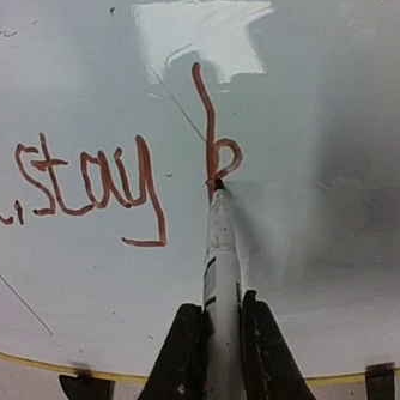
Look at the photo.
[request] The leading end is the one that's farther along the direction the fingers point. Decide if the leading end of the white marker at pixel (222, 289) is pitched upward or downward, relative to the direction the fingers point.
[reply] down
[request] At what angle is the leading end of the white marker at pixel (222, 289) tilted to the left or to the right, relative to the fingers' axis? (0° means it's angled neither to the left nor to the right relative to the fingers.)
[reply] left by 1 degree
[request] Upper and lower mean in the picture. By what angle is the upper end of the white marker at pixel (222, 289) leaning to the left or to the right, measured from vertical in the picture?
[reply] left by 2 degrees
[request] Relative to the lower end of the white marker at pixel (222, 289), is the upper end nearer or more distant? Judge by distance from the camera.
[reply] more distant
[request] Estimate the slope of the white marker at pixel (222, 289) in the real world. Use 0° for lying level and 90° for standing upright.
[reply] 34 degrees
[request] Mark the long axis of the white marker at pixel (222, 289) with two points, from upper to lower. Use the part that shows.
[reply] (219, 180) and (225, 399)
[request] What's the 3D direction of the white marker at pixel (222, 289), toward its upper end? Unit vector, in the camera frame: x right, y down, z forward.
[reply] [0.03, -0.43, 0.90]
